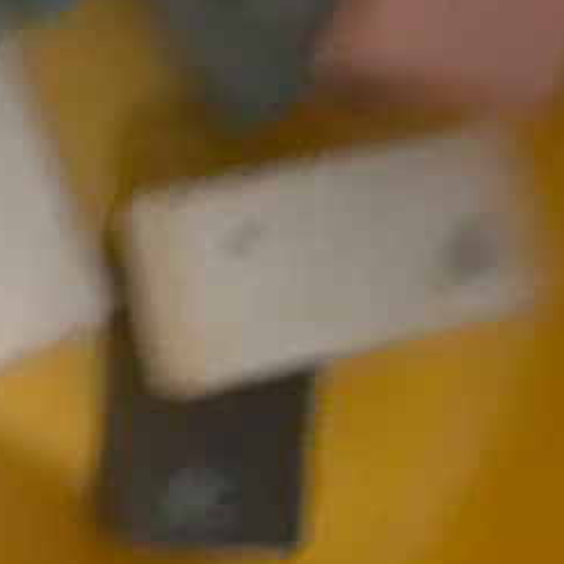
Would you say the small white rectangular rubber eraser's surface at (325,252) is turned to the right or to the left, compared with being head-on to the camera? Right
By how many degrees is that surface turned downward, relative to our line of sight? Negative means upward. 6
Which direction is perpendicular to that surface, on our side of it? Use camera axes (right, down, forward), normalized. (0.55, 0.09, -0.83)
